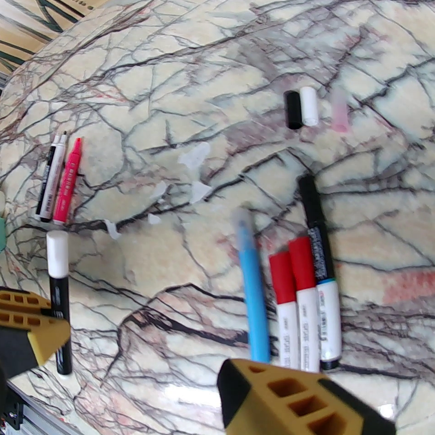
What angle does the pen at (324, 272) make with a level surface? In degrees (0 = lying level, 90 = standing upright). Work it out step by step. Ends: lower (330, 369); upper (303, 175)
Axis, upper to lower (right, down, forward): x=0.16, y=0.94, z=-0.30
Up: x=-0.43, y=-0.19, z=-0.88
Result: 1 deg
